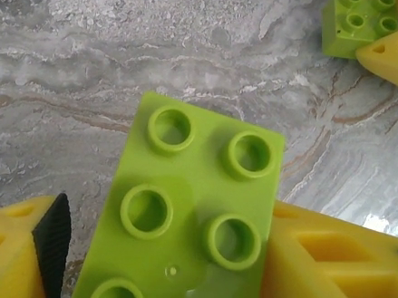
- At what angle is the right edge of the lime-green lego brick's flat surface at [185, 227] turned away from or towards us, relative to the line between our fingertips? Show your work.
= Normal (right, down, forward): x=0.18, y=-0.16, z=-0.97
Line between the fingertips: x=0.99, y=-0.01, z=0.13
Result: Away by 3 degrees.
